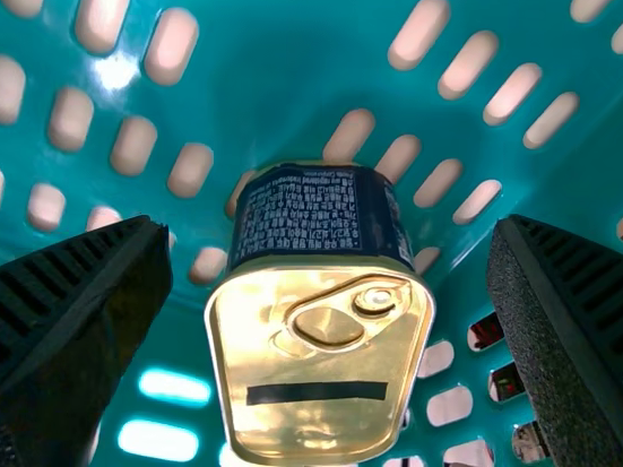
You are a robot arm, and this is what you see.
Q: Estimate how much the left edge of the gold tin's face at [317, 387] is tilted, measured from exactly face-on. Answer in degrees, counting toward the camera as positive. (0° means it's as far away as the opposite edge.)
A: 2
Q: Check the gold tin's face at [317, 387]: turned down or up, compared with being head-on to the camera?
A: Down.
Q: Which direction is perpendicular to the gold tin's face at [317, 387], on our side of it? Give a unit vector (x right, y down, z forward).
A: x=0.00, y=0.61, z=-0.79
